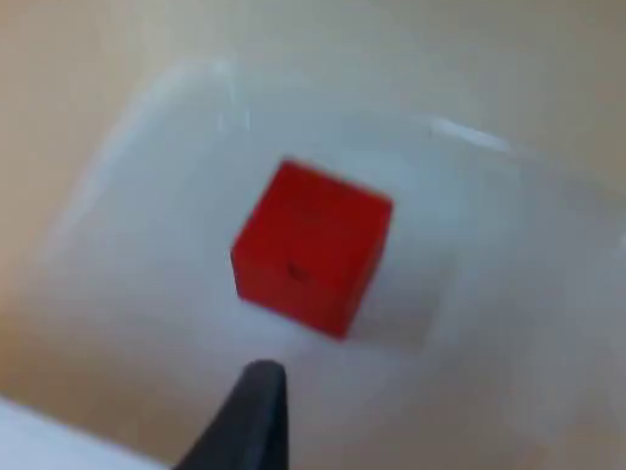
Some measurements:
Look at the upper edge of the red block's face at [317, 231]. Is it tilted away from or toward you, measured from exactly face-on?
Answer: Away.
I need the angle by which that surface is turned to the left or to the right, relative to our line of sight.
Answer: 1° right.
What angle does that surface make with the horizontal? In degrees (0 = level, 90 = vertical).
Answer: 2°.
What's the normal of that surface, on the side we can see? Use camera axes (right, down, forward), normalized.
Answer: (0.02, -0.44, -0.90)
